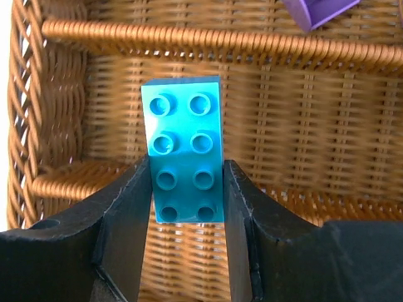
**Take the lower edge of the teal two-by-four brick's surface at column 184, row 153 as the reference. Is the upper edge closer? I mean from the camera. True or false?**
true

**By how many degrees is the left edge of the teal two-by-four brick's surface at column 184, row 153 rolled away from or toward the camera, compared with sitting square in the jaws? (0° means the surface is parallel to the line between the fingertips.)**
3° away

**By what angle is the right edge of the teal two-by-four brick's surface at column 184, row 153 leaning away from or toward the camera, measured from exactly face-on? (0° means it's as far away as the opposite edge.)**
6° toward

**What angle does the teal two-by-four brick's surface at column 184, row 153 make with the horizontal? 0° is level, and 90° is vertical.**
7°

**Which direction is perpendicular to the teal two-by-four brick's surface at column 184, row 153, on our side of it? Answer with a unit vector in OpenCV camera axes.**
x=-0.06, y=0.27, z=-0.96

